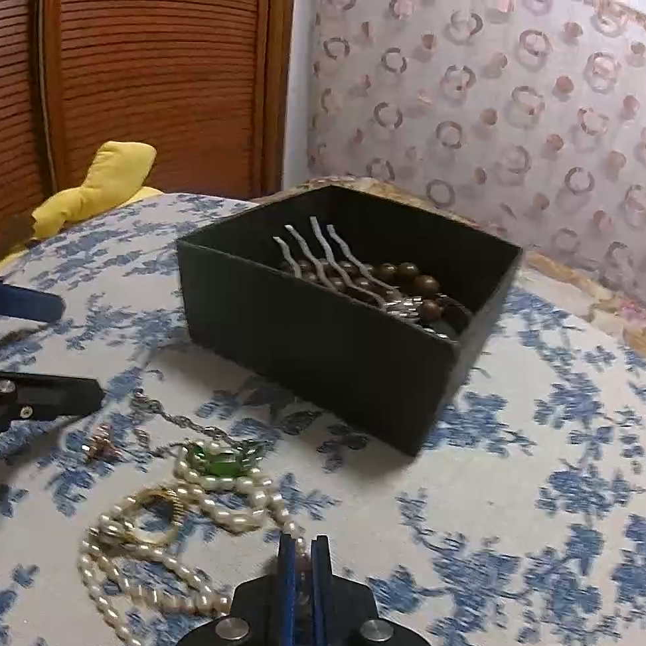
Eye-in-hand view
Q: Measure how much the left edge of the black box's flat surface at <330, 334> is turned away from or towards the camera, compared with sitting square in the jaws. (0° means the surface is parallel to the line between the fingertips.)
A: away from the camera by 36 degrees
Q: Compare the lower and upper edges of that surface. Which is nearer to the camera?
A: the upper edge
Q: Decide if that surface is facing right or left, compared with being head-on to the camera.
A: left
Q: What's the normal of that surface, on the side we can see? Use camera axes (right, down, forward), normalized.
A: (-0.55, 0.44, -0.70)
